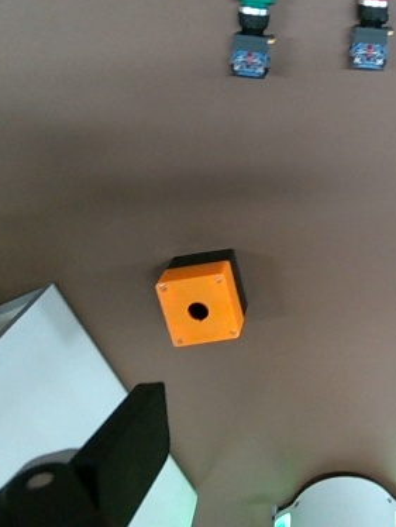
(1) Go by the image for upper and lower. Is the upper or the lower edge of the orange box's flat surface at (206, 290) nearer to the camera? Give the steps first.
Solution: Normal (right, down, forward): [-0.22, 0.44, -0.87]
Result: The upper edge
